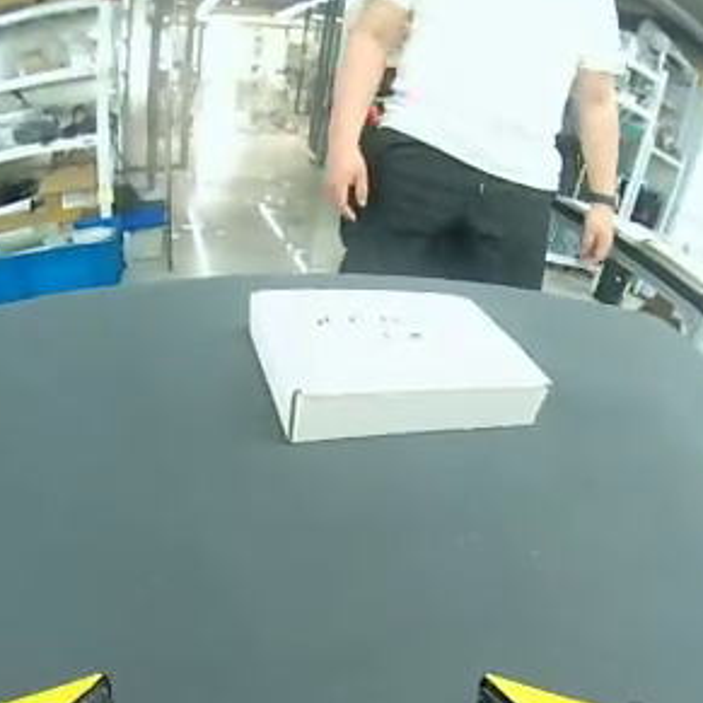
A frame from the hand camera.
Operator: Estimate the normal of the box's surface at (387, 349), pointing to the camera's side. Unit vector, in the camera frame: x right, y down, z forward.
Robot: [0.16, -0.84, -0.51]
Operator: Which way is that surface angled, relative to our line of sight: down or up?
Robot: up
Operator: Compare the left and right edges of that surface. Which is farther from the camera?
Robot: right
